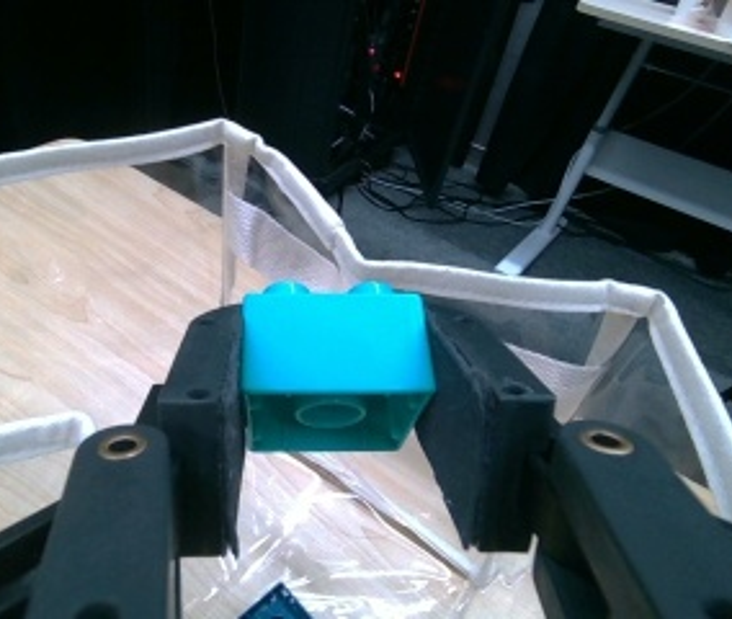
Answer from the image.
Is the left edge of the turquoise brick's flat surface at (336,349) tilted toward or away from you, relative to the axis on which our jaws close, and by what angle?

Away from me by 2 degrees.

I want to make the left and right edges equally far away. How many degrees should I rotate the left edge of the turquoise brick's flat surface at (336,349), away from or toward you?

Turn it away from me by 4 degrees.

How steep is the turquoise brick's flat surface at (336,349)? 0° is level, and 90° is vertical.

21 degrees.

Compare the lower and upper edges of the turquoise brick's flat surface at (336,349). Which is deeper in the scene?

The upper edge.

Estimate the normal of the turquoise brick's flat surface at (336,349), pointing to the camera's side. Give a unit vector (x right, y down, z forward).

x=0.10, y=-0.48, z=-0.87

